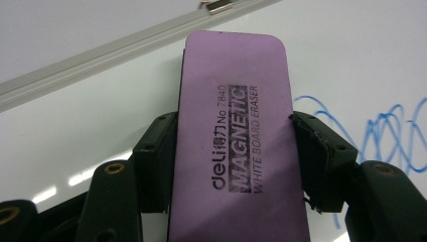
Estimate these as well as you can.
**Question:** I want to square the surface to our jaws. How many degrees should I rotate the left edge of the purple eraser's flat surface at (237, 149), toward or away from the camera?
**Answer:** Turn it away from the camera by 3 degrees

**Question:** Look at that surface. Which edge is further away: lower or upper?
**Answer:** The upper edge

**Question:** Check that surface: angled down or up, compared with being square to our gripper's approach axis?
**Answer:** Up

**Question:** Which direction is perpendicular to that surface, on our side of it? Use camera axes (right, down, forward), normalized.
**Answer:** (0.05, -0.34, -0.94)

